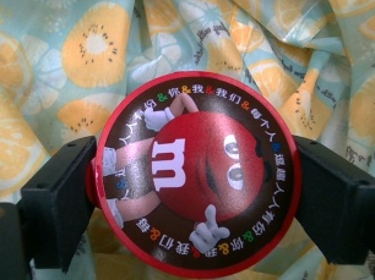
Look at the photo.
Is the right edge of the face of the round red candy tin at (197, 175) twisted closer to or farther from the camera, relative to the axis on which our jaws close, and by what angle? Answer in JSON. {"direction": "farther", "degrees": 2}
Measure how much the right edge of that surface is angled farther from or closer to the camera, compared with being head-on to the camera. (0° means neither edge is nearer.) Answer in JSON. {"direction": "farther", "degrees": 9}
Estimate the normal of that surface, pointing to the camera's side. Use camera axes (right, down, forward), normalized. x=0.11, y=-0.16, z=-0.98
